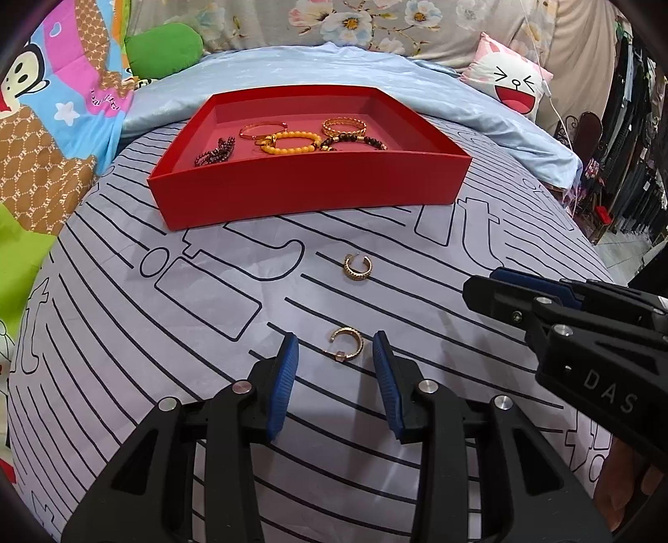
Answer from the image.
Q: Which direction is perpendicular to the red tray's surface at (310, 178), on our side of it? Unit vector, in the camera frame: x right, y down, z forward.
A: [0.20, 0.81, -0.55]
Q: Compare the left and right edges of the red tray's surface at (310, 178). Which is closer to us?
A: left
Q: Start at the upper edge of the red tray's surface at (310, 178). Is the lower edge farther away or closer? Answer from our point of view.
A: farther away
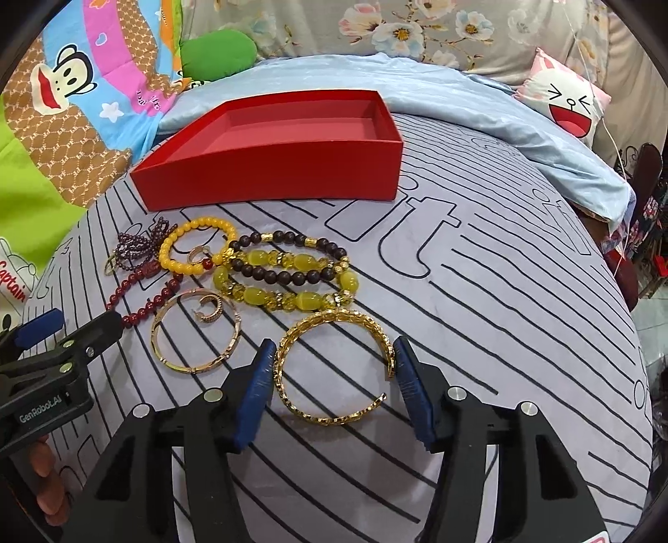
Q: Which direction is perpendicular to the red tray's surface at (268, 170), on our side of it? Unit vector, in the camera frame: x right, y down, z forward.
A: [-0.06, 0.79, -0.61]
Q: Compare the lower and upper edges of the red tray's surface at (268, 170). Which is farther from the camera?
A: lower
